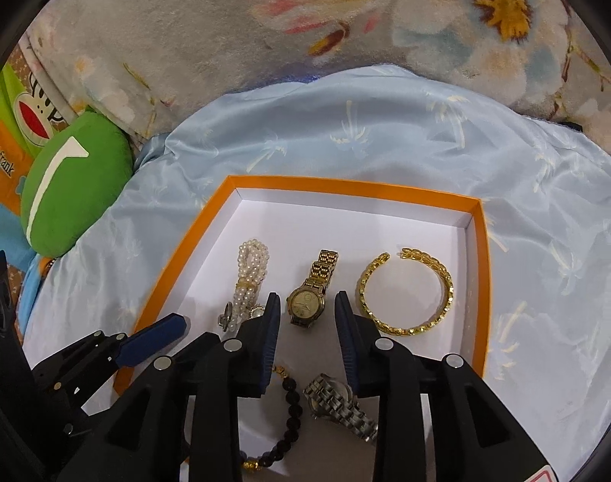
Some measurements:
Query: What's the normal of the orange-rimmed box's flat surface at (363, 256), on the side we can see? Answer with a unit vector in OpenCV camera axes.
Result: (-0.25, -0.54, -0.80)
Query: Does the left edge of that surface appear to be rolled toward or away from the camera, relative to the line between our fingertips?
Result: Away
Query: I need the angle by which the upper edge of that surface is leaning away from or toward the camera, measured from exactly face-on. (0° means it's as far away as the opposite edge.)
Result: 29 degrees away
